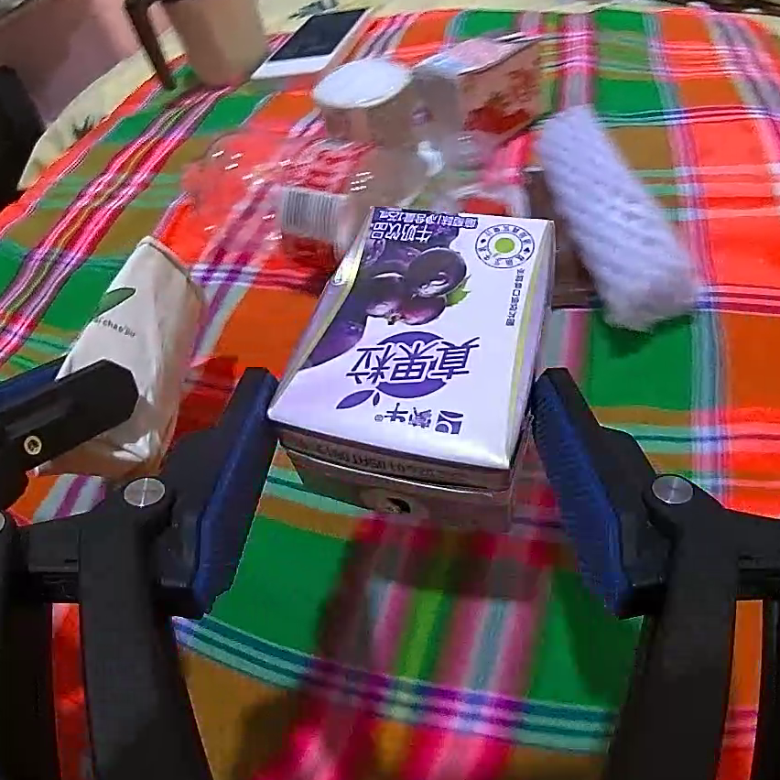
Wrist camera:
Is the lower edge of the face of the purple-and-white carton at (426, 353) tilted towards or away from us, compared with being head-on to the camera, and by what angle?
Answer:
towards us by 39 deg
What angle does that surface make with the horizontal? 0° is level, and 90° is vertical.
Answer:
4 deg
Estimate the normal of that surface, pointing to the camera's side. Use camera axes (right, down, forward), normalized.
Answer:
(-0.15, -0.57, -0.81)
